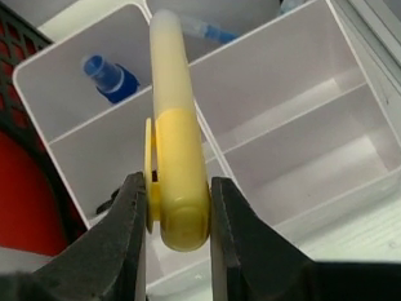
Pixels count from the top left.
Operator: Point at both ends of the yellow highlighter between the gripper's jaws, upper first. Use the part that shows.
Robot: <166, 11> and <184, 251>
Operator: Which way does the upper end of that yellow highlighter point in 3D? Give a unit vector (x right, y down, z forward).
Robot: (-0.09, -0.66, 0.74)
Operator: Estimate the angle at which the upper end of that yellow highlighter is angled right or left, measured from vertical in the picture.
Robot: 4° left.
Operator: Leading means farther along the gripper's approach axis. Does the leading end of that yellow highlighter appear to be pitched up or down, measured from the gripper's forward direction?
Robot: Down.
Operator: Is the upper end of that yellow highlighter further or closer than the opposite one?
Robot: Further.
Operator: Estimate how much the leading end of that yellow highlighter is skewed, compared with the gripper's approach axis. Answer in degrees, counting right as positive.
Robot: -3
